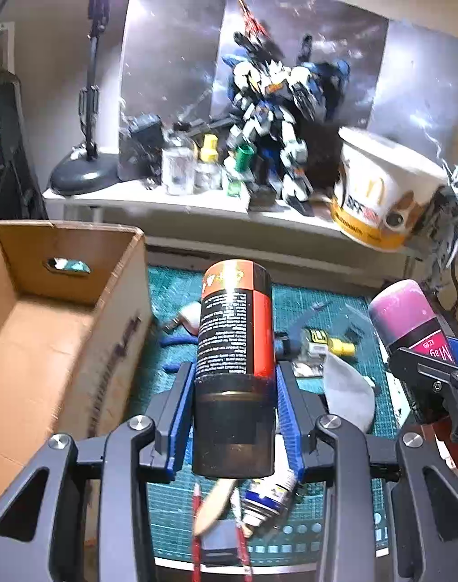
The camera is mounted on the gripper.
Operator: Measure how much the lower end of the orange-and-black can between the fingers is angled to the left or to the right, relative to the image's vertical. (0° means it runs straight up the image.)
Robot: 0°.
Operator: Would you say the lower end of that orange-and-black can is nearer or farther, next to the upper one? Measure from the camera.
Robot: Nearer.
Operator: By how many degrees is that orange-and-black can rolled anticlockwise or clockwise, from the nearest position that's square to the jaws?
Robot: 0°.
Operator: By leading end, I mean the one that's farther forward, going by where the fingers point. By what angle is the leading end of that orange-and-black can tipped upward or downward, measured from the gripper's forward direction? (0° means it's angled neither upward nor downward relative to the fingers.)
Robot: 49° up.
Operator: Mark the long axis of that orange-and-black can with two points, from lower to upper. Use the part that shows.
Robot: (234, 478) and (234, 259)
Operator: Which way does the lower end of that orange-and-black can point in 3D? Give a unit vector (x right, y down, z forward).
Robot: x=-0.01, y=0.88, z=-0.47
